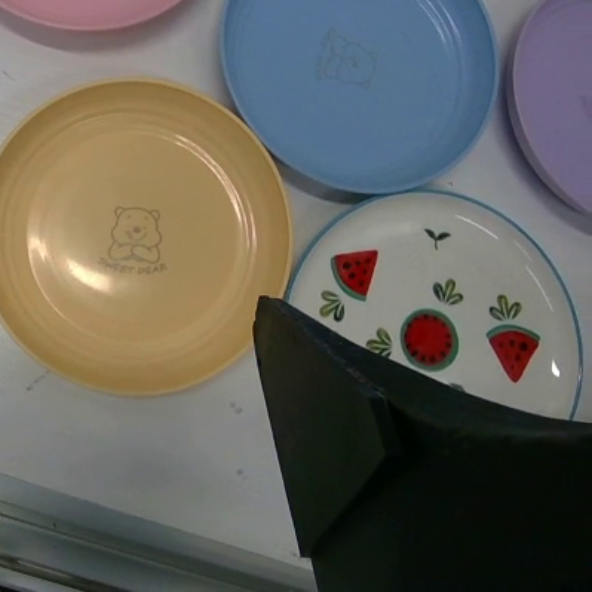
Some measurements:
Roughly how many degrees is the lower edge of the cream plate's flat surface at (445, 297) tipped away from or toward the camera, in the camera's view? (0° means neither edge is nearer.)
toward by 4°

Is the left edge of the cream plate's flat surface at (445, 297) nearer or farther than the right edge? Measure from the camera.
nearer

